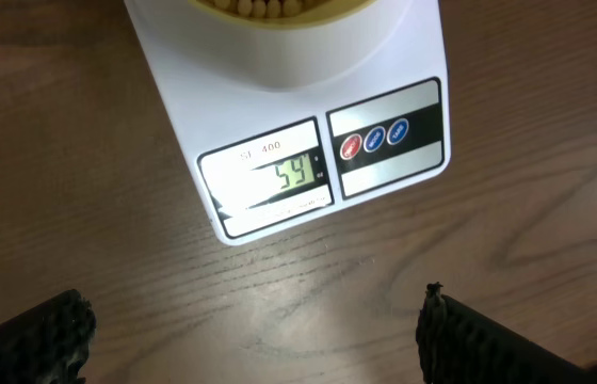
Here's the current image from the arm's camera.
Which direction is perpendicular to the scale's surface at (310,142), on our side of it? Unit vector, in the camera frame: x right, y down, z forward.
x=0.28, y=0.37, z=-0.89

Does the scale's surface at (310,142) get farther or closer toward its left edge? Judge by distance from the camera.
closer

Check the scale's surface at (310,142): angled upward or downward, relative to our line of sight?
downward

